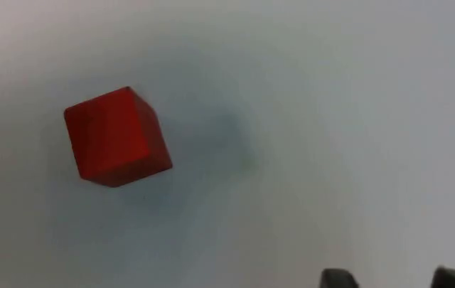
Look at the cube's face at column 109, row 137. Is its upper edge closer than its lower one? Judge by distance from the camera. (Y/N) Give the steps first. Normal (right, down, forward): (-0.18, -0.31, -0.93)
Result: N
